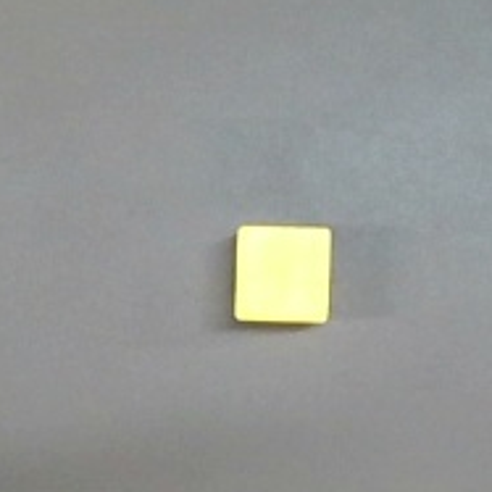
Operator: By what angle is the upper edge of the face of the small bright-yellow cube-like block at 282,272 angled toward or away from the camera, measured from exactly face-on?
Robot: 1° away
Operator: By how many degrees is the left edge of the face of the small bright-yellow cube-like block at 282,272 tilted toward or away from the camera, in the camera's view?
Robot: 0°
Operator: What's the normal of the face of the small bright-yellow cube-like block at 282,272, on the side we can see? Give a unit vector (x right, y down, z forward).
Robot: x=-0.03, y=-0.04, z=-1.00
